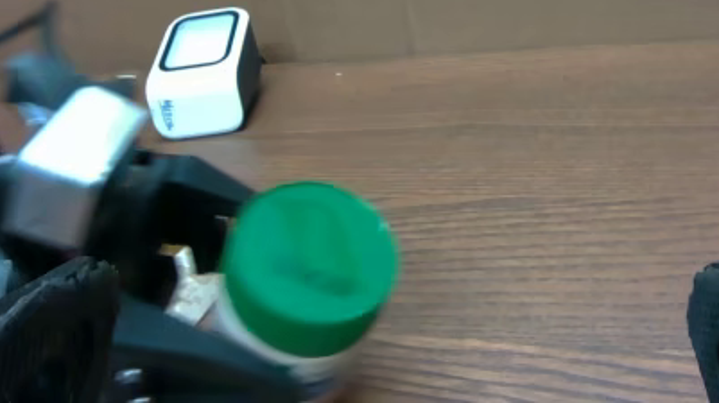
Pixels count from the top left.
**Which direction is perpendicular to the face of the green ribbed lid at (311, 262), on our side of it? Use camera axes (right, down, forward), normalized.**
x=0.21, y=-0.61, z=-0.76

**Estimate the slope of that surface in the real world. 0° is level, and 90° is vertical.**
28 deg

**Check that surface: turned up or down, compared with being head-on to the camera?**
up

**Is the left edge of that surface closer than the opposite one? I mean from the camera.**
yep

